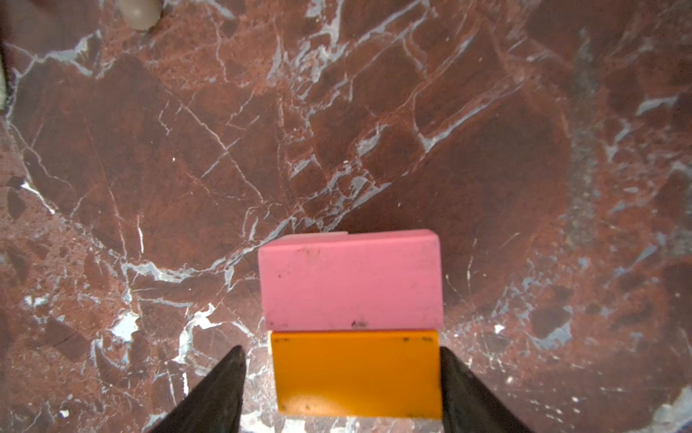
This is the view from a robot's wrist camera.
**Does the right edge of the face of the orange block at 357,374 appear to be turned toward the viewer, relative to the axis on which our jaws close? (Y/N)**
Y

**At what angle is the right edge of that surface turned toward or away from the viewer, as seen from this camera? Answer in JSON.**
{"direction": "toward", "degrees": 4}

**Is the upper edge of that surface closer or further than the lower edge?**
Closer

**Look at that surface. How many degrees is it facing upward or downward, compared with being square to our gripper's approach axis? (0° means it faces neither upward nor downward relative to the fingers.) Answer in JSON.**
{"direction": "up", "degrees": 21}

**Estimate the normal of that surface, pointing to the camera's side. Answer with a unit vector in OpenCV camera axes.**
x=-0.09, y=0.10, z=-0.99

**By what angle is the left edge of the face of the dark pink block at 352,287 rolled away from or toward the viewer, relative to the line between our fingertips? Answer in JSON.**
{"direction": "away", "degrees": 8}

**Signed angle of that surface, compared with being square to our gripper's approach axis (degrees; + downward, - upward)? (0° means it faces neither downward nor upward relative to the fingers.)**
-22

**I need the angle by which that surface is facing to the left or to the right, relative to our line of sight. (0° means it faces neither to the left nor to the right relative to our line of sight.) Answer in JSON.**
{"direction": "left", "degrees": 4}

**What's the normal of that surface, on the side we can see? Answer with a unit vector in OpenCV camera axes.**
x=-0.10, y=0.07, z=-0.99

